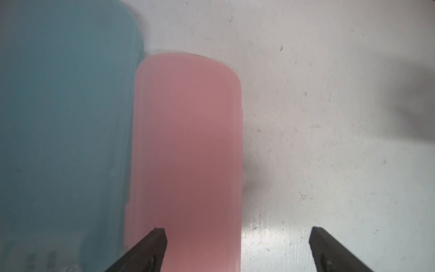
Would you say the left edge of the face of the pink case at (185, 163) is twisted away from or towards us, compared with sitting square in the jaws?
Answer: Towards us
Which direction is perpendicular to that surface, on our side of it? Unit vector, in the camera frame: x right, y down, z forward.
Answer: x=0.16, y=-0.12, z=-0.98
